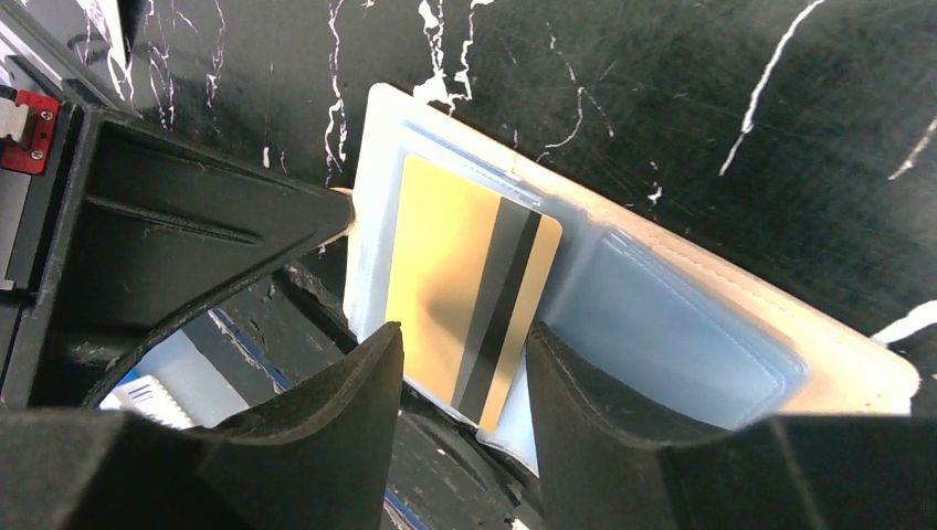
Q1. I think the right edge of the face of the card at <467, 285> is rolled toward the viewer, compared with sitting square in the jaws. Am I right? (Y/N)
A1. Y

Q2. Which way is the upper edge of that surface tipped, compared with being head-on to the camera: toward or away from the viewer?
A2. toward the viewer

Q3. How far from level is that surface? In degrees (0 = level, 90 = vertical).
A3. 6 degrees

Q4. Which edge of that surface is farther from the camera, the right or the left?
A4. the left edge

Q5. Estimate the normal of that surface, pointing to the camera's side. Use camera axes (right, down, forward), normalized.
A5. x=-0.51, y=0.32, z=-0.80

